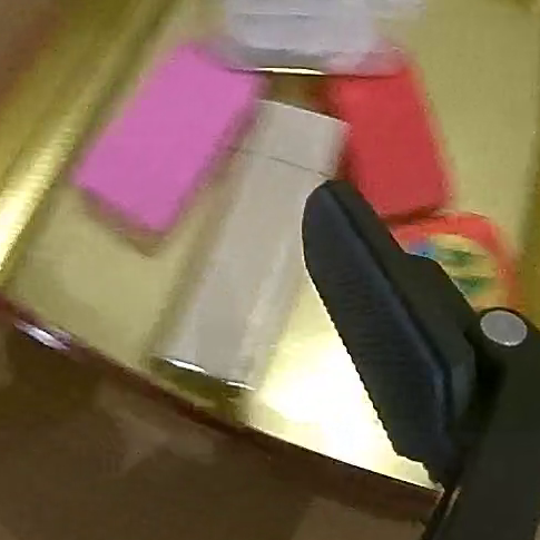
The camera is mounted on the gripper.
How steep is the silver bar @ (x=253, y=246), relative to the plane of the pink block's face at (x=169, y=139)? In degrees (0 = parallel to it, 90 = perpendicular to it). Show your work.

Ends: upper (x=293, y=104); lower (x=207, y=385)
Axis, lower to upper (right, down, forward): [0.25, -0.93, 0.27]
Other normal: [0.13, -0.25, -0.96]
Result: 0 degrees

